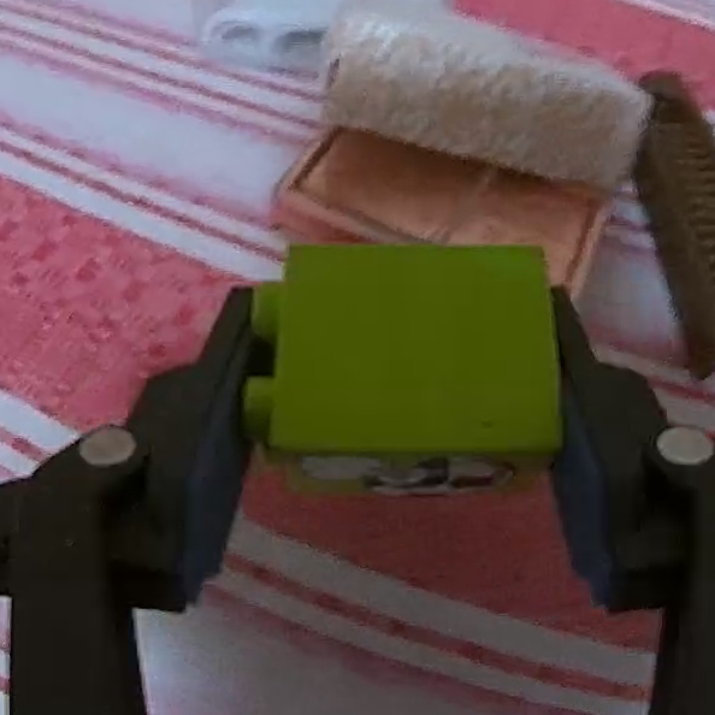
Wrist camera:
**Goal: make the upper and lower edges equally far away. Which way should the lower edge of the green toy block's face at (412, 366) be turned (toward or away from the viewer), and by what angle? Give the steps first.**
Normal (right, down, forward): [-0.06, -0.34, -0.94]
Result: Turn it away from the viewer by 19 degrees

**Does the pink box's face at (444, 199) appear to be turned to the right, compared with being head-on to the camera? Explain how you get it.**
Normal (right, down, forward): [0.07, -0.44, -0.89]
Result: Yes

